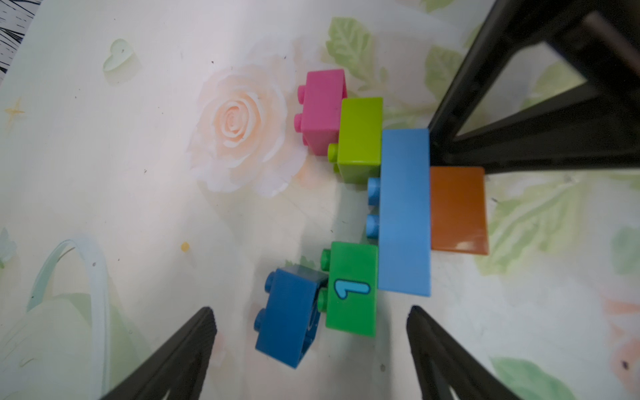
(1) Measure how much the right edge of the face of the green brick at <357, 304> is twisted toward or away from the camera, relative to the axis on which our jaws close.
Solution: 17 degrees toward.
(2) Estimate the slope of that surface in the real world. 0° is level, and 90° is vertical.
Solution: 4 degrees.
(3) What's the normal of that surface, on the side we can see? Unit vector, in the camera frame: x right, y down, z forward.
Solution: x=-0.27, y=-0.16, z=-0.95
